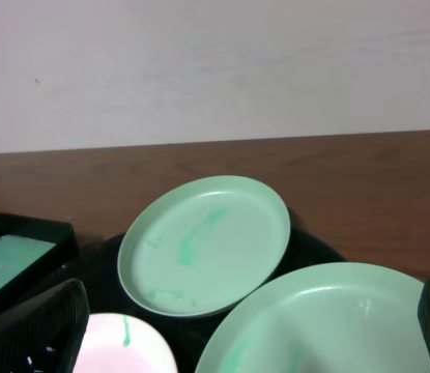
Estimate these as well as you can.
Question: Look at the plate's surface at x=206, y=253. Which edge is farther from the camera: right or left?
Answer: left

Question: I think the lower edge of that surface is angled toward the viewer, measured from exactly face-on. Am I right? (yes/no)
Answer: yes

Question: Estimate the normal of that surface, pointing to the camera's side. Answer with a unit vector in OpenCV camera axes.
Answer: (-0.28, -0.73, -0.62)

